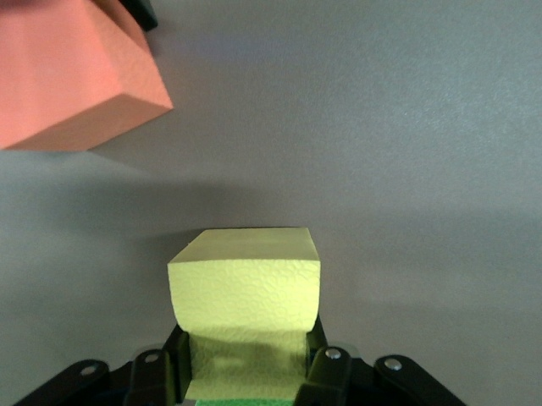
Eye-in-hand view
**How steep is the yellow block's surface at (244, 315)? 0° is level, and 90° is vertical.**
2 degrees

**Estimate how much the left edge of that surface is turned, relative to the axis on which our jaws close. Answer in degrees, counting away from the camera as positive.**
2

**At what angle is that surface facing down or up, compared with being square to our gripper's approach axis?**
down by 3 degrees

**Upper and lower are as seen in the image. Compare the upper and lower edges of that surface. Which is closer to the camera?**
upper

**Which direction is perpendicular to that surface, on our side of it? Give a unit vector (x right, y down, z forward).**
[-0.04, 0.16, -0.99]

